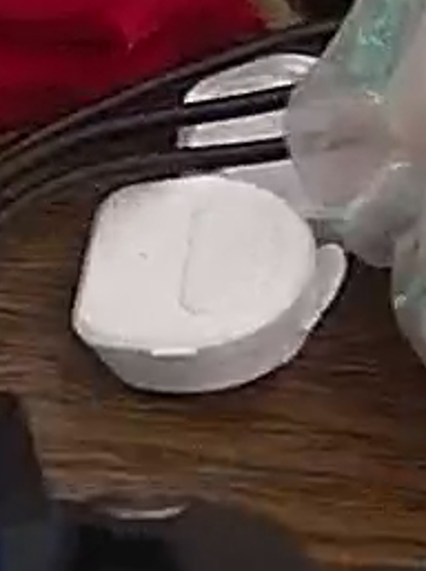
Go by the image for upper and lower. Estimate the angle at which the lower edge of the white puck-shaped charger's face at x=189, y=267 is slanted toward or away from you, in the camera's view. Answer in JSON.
{"direction": "toward", "degrees": 41}

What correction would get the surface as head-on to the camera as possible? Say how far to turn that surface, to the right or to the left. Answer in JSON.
{"turn": "left", "degrees": 4}

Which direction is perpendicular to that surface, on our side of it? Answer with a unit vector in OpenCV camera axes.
(0.07, -0.65, -0.76)

